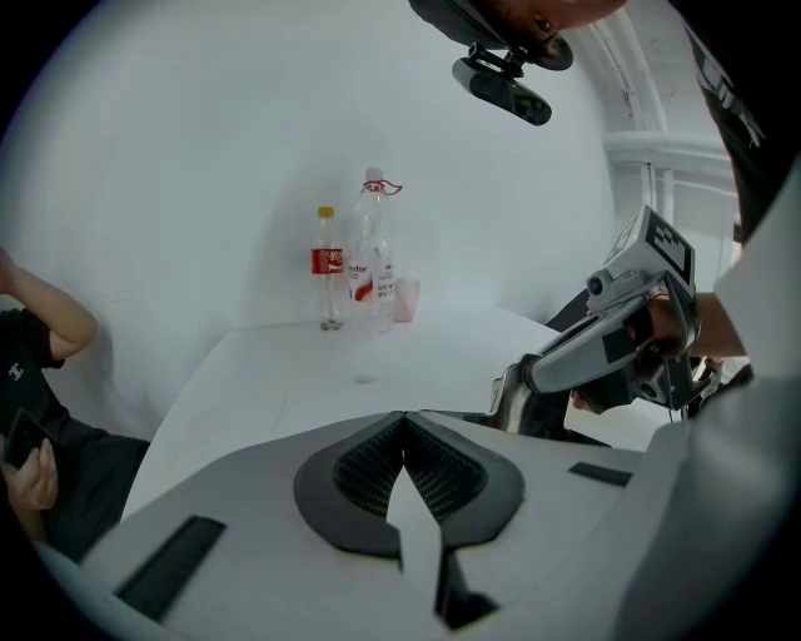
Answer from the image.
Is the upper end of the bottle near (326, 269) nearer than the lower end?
yes
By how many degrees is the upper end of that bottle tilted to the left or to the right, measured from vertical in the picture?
to the left by 1°
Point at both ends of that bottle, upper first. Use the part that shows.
(327, 207) and (329, 329)
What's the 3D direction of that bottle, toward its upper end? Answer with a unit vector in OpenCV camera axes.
(0.10, -0.91, -0.41)
